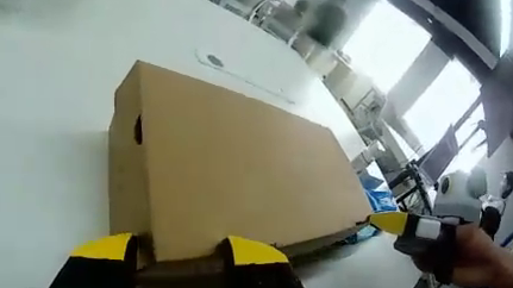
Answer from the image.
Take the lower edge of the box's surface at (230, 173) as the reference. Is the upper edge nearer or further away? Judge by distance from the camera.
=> further away
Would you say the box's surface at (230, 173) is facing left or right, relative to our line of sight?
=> right
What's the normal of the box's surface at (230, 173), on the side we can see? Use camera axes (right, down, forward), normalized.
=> [0.64, -0.54, -0.55]
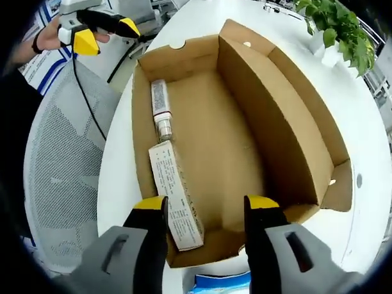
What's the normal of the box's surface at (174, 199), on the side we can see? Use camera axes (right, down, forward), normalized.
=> [-0.08, -0.32, -0.95]
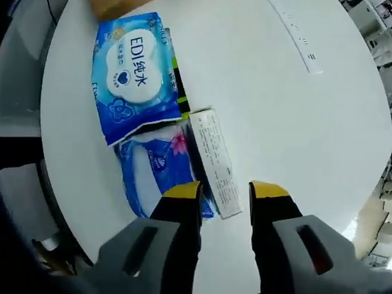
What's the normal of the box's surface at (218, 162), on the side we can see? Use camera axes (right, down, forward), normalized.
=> [0.04, 0.01, -1.00]
